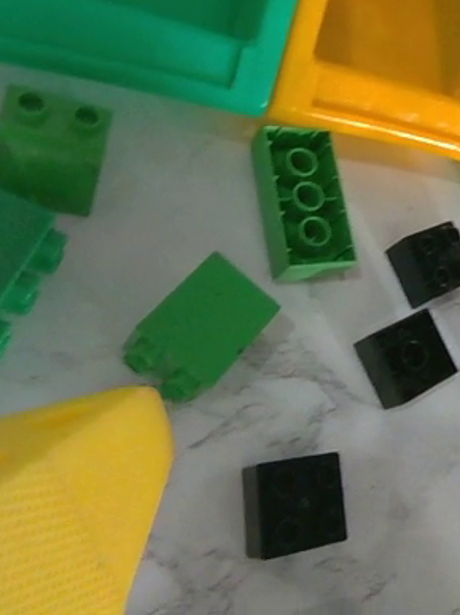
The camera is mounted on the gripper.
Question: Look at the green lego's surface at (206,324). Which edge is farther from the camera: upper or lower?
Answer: upper

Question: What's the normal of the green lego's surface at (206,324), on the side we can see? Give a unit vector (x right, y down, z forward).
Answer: x=0.24, y=-0.26, z=-0.94

